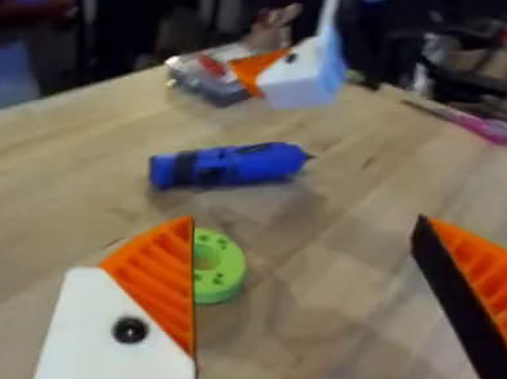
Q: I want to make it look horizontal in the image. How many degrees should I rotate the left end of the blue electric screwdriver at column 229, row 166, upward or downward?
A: turn it up by 5 degrees
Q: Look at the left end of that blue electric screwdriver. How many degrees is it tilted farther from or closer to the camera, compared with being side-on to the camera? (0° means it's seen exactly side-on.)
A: closer by 20 degrees
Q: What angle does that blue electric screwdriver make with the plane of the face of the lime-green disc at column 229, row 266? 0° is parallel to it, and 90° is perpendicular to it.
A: 3 degrees
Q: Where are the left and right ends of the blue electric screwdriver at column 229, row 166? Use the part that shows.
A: column 150, row 173 and column 311, row 159
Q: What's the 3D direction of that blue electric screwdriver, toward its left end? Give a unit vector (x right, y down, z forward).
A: (-0.92, 0.09, -0.37)
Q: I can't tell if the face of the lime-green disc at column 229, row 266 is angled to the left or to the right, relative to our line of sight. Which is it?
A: right
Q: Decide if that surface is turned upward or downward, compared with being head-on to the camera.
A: up
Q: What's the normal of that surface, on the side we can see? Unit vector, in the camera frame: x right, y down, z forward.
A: (0.20, -0.80, -0.56)
